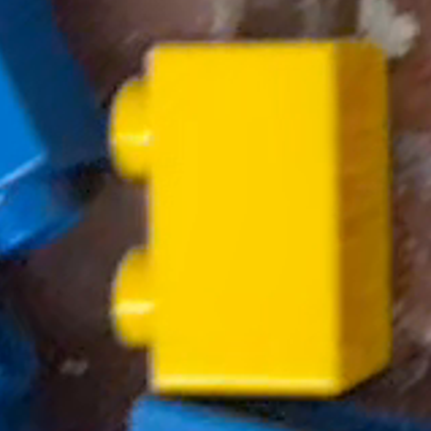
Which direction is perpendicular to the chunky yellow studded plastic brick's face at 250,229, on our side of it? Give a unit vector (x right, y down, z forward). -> (-0.40, 0.09, -0.91)
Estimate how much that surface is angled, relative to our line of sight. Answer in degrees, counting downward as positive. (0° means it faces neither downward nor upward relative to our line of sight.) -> 6
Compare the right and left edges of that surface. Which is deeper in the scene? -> left
